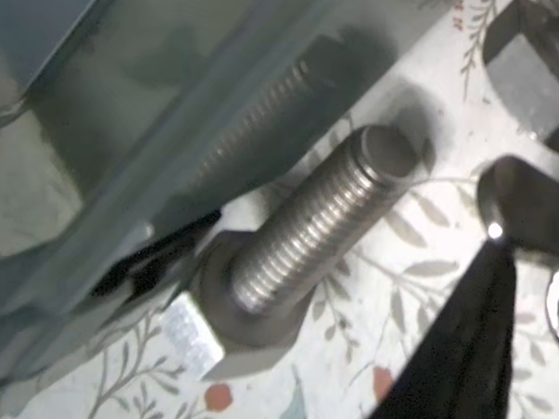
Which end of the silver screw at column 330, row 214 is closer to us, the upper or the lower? Upper
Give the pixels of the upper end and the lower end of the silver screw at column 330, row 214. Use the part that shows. column 402, row 135 and column 242, row 310
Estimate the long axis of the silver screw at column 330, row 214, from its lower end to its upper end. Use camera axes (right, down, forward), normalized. (0.51, -0.58, -0.63)
